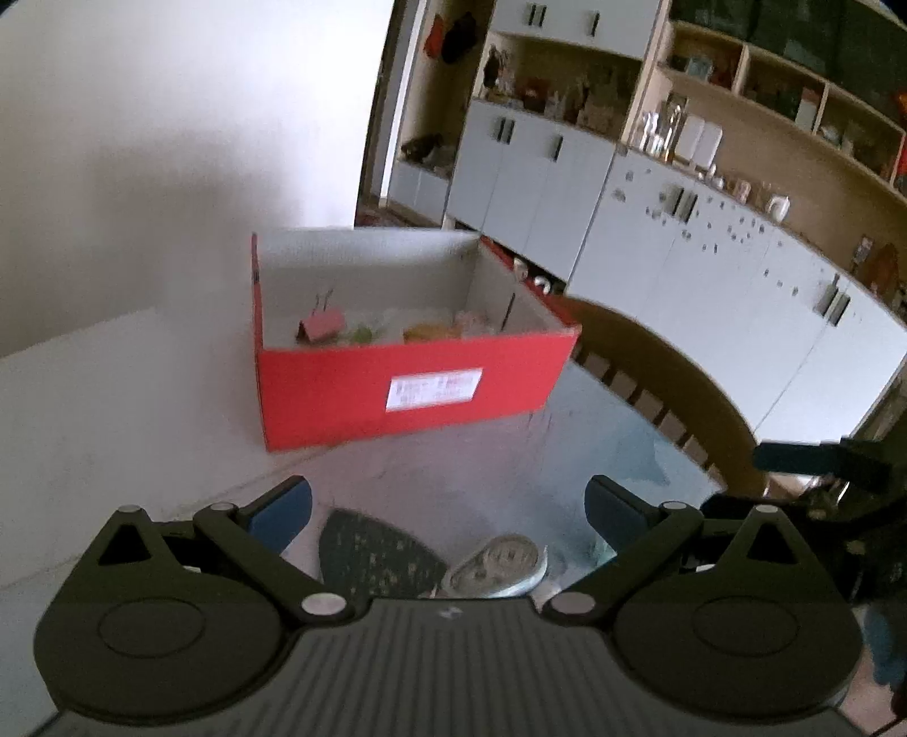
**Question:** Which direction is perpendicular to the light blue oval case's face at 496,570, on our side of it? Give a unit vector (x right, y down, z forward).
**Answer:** (-0.05, -0.91, -0.40)

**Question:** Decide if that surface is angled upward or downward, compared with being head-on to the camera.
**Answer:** up

